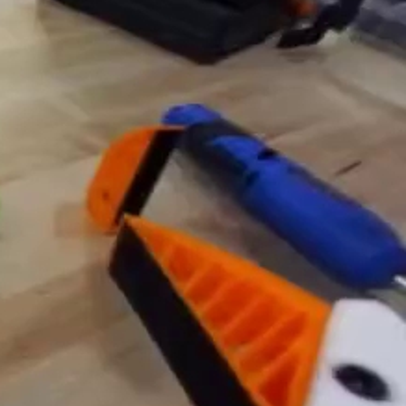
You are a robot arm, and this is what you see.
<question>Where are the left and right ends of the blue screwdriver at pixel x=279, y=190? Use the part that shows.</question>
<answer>x=171, y=107 and x=405, y=287</answer>
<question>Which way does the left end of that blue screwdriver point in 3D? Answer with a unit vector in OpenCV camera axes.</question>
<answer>(-0.59, -0.60, 0.54)</answer>
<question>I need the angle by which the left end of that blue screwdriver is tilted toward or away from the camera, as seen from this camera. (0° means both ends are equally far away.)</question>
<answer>away by 31 degrees</answer>
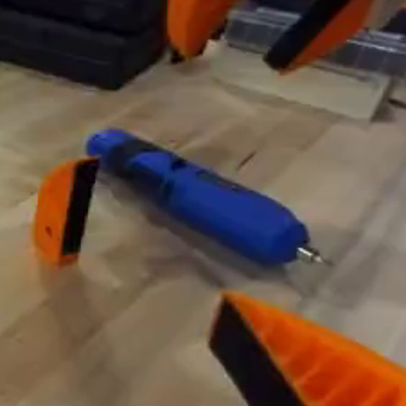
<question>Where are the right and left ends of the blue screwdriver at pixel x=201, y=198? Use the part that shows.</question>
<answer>x=324, y=266 and x=90, y=136</answer>
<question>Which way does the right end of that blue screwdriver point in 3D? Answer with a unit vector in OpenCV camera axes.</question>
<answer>(0.75, 0.47, -0.47)</answer>
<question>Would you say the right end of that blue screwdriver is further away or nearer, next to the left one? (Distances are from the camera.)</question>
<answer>nearer</answer>
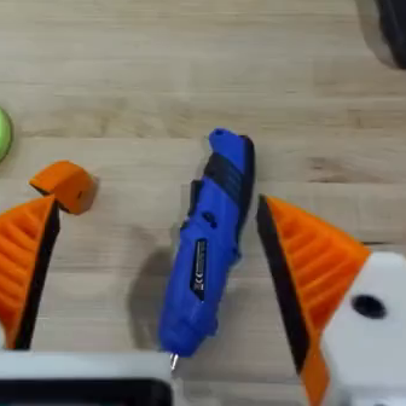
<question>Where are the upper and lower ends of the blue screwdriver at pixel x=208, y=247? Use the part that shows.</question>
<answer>x=239, y=132 and x=174, y=369</answer>
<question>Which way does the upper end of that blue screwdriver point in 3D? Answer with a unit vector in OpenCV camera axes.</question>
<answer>(0.26, -0.92, 0.30)</answer>
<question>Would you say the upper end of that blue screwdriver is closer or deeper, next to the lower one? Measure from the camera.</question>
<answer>deeper</answer>
